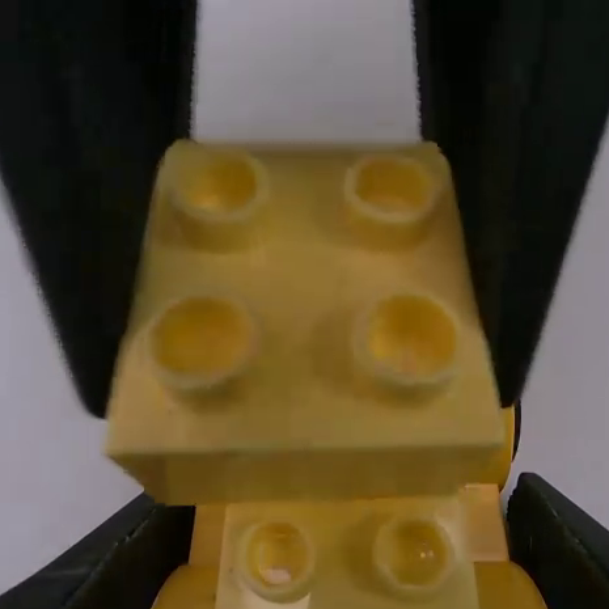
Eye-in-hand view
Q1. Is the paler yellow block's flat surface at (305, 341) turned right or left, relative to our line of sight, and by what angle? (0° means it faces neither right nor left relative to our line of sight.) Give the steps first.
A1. Normal (right, down, forward): (-0.03, -0.42, -0.91)
Result: 2° left

